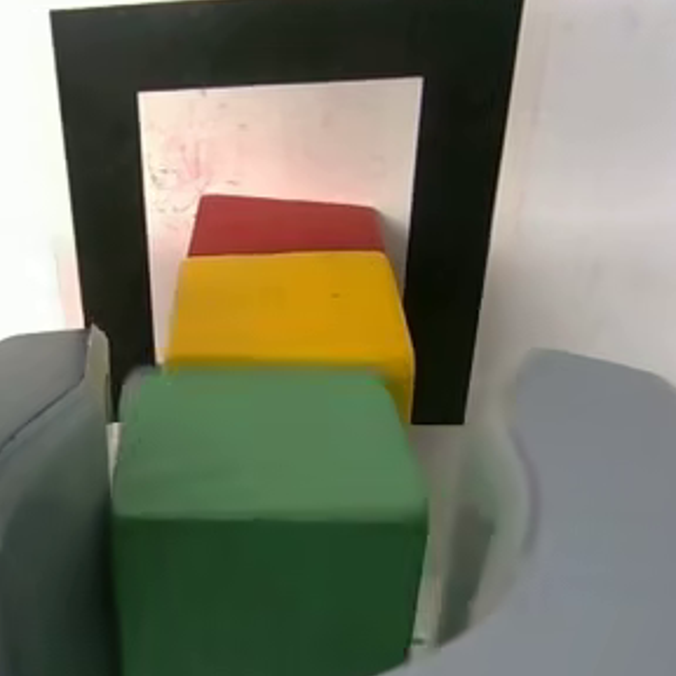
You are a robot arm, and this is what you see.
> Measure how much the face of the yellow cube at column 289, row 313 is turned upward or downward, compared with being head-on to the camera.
Up by 61°.
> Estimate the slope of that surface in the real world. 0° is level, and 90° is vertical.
88°.
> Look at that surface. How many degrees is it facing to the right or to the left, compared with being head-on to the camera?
Right by 5°.
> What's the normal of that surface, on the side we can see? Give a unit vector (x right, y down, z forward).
x=0.07, y=-0.86, z=-0.50
